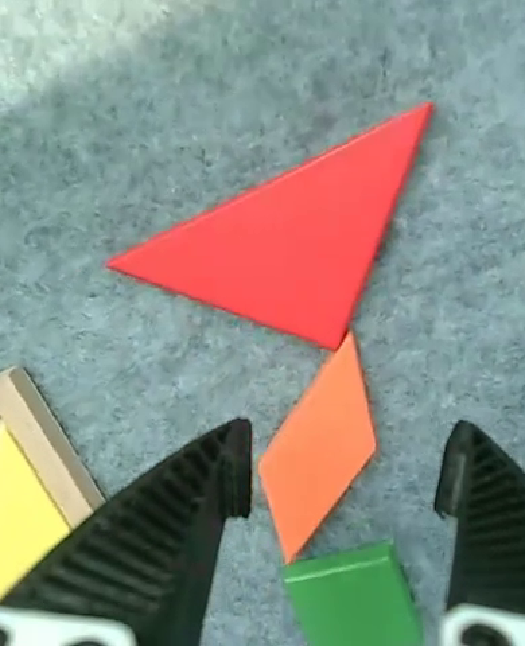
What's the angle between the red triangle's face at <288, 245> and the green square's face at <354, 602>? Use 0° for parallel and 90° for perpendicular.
4°
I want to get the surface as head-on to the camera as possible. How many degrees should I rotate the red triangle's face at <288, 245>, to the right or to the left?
turn it to the right by 6°
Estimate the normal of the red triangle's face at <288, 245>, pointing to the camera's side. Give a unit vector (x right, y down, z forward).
x=-0.14, y=0.25, z=-0.96
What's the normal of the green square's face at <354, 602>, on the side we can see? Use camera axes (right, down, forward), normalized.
x=-0.18, y=0.30, z=-0.94
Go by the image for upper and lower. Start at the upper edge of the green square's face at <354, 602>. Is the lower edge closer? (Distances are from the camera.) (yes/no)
no
